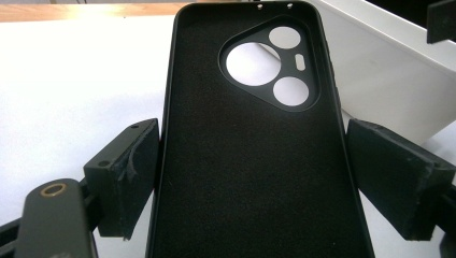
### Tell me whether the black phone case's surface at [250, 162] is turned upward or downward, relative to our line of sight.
upward

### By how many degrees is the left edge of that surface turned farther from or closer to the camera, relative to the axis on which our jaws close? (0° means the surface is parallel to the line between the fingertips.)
0 degrees

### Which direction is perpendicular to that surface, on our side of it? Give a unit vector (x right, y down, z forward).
(-0.01, -0.43, -0.90)

